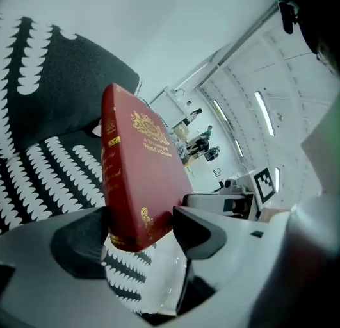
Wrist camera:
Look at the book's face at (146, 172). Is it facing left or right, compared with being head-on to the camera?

right

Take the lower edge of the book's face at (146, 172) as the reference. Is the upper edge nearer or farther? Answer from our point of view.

farther

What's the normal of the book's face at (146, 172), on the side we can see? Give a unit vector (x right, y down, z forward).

[0.84, -0.37, -0.39]

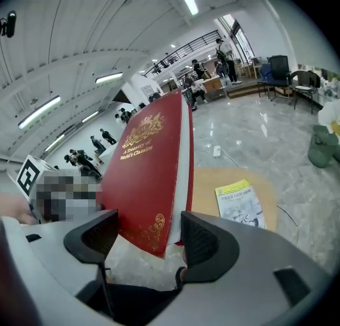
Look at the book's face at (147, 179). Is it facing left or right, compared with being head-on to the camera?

left

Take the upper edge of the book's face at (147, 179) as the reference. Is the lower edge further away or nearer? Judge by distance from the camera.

nearer

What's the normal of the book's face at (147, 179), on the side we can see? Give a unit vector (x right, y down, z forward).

[-0.43, -0.45, -0.78]

